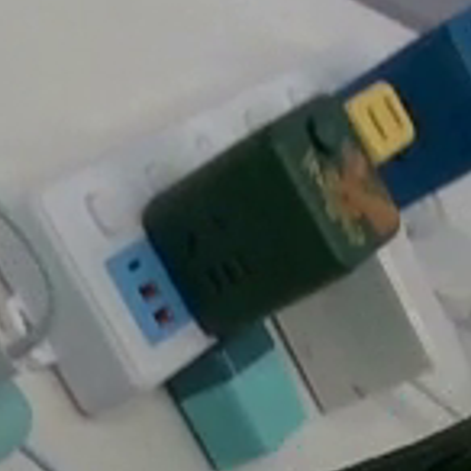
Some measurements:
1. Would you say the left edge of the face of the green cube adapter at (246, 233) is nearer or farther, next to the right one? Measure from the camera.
Farther
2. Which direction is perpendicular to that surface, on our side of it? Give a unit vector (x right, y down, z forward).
x=-0.40, y=0.26, z=-0.88
